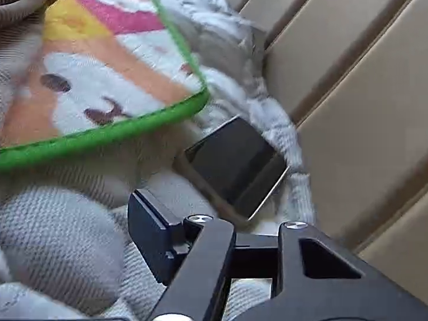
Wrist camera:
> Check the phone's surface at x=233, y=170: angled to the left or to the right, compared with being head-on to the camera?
To the right
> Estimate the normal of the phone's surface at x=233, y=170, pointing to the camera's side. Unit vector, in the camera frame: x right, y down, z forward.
(0.61, -0.63, -0.48)
